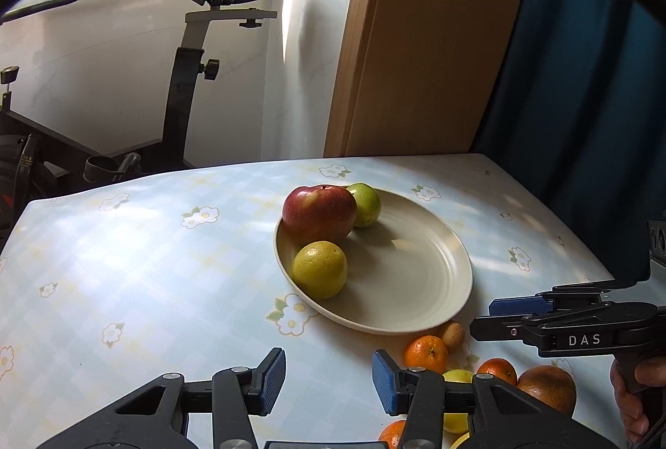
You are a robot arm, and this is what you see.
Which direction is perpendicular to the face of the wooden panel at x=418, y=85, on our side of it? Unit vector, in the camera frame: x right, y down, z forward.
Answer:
x=0.39, y=0.62, z=-0.68
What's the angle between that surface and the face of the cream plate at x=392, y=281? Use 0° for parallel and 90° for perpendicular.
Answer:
89 degrees
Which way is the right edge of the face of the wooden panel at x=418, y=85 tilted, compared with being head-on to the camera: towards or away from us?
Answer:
away
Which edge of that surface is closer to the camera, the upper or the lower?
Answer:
upper
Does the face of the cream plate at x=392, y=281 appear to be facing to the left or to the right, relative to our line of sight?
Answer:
right
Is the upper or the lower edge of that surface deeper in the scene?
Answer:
upper
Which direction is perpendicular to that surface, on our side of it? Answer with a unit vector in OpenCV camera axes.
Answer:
x=0.15, y=-0.76, z=-0.63
